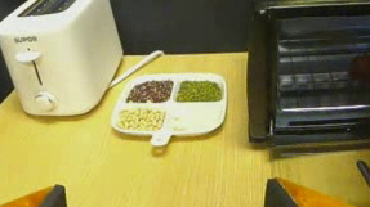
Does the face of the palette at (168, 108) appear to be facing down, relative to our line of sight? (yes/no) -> No
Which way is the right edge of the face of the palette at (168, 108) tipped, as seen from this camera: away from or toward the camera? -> Toward
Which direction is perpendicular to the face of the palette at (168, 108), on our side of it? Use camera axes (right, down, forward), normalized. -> x=-0.10, y=-0.76, z=-0.64
